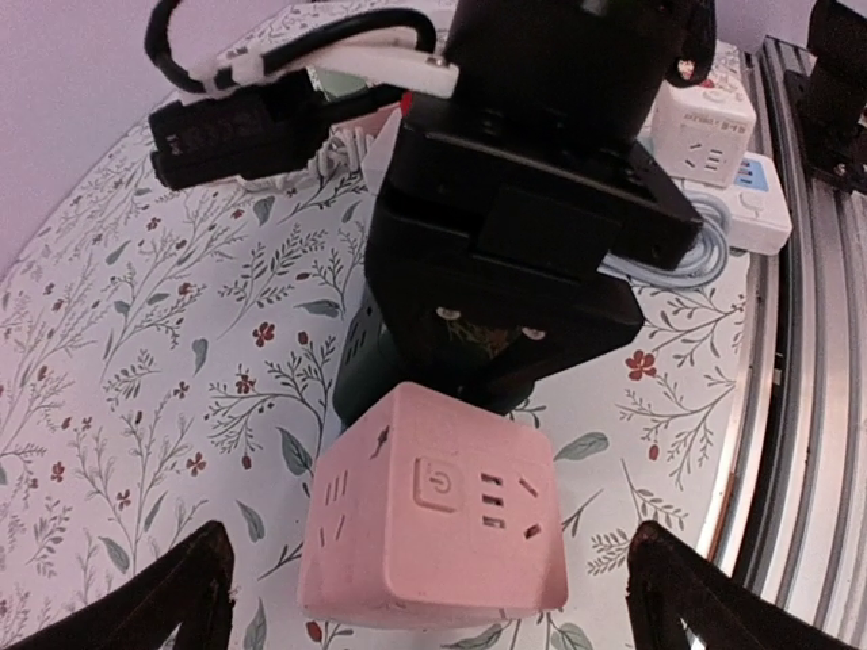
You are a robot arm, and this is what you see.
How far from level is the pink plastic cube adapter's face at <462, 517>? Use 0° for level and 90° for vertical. 42 degrees
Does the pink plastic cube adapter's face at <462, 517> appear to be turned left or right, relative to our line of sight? right
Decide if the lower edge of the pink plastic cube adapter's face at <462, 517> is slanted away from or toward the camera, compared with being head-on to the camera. toward
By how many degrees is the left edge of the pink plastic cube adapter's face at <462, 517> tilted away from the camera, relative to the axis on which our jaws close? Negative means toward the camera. -33
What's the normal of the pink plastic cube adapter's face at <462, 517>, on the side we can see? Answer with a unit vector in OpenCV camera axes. (0.55, -0.52, -0.65)
